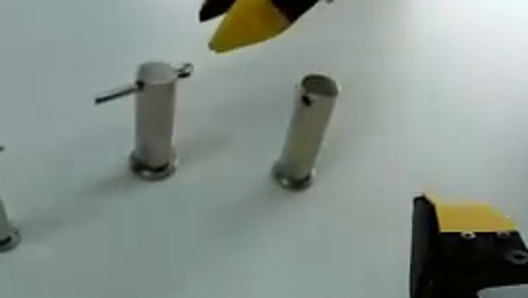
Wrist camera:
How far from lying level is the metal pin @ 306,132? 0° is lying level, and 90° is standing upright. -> 89°
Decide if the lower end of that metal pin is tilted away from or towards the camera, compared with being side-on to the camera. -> away
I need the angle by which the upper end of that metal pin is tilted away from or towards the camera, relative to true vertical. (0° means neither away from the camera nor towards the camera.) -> 0°
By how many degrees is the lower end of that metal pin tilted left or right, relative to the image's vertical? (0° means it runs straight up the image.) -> left by 17°
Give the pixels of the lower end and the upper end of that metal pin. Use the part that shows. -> 287,189 and 322,75
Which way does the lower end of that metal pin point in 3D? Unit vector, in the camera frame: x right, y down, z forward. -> [-0.17, 0.72, 0.67]
